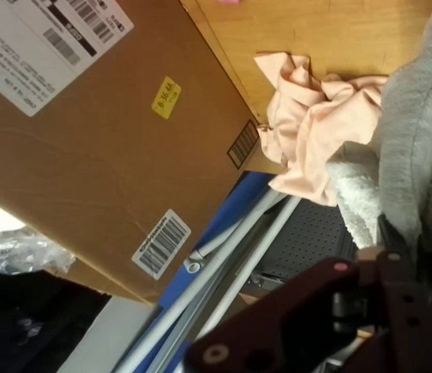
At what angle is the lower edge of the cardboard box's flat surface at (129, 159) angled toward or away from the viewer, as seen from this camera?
0 degrees

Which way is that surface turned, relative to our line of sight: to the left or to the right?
to the right

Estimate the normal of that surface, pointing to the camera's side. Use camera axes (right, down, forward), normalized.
[0.71, 0.05, -0.71]

